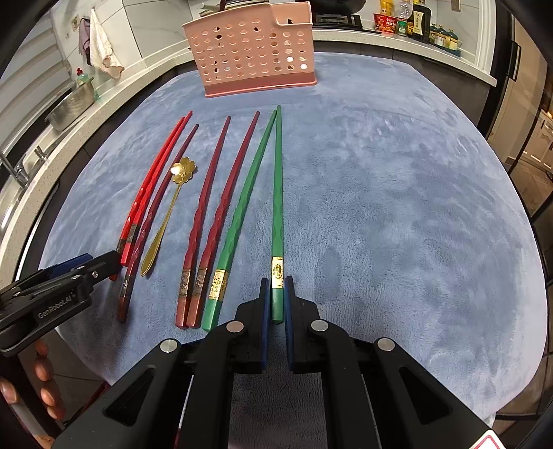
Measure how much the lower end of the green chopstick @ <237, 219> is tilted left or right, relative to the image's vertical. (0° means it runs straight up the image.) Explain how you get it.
Ends: lower <207, 331>; upper <275, 109>
Result: left by 17°
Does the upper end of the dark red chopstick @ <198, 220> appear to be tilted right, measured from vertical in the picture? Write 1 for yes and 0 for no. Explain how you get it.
Ends: upper <230, 116>; lower <180, 328>
Result: 1
